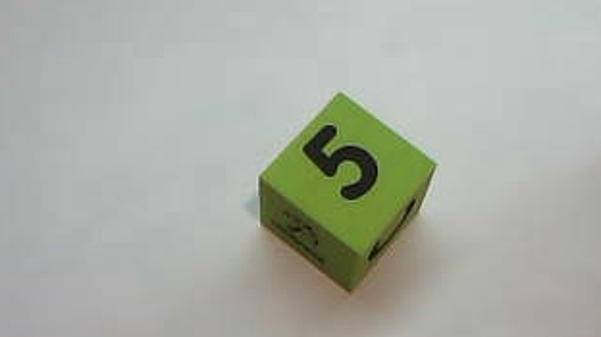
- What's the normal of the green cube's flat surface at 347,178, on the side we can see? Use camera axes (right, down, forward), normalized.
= [0.03, -0.38, -0.92]
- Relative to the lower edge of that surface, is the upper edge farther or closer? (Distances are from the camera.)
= farther
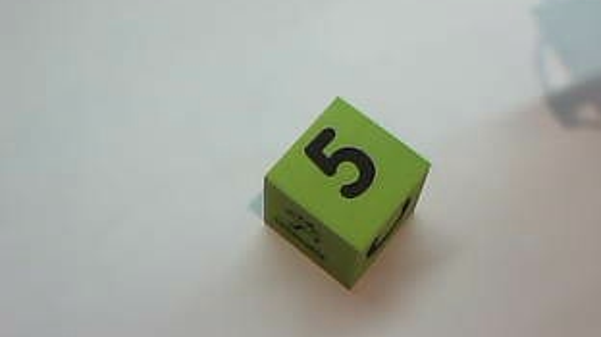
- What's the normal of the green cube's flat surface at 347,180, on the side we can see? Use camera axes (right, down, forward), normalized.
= [0.04, -0.39, -0.92]
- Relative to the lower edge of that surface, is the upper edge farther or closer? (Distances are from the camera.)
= farther
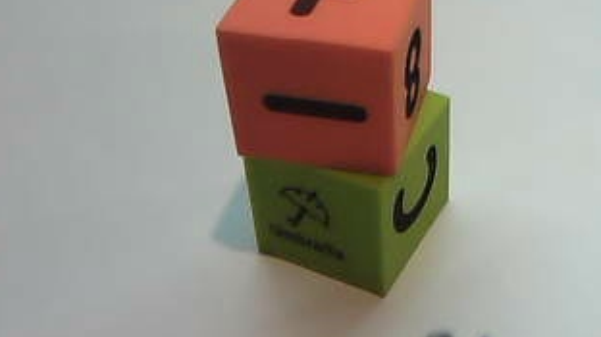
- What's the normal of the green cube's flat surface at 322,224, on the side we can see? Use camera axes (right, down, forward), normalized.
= [-0.54, 0.63, -0.56]
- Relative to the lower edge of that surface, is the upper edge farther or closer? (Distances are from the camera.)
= closer
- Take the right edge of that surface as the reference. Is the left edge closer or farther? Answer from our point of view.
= farther
